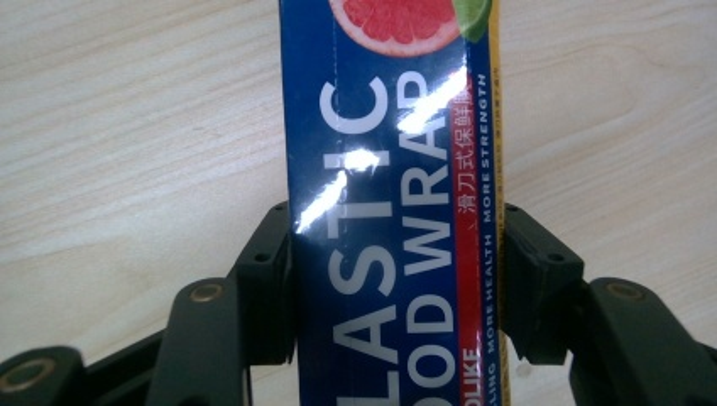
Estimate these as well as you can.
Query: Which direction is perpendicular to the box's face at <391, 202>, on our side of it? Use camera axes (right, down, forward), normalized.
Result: x=-0.03, y=-0.01, z=-1.00
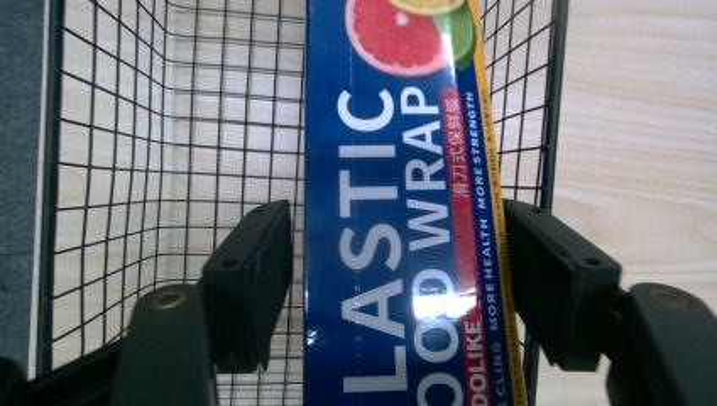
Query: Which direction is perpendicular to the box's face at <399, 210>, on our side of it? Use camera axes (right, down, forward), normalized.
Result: x=0.07, y=-0.23, z=-0.97
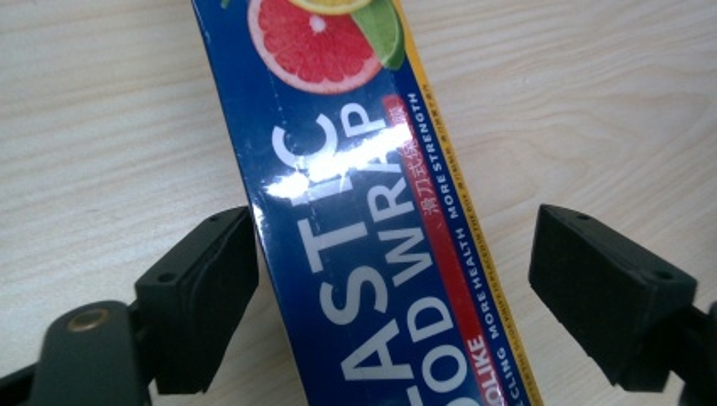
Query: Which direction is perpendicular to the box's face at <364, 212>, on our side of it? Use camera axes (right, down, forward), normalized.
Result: x=0.20, y=-0.16, z=-0.97
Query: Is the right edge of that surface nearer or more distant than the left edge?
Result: more distant
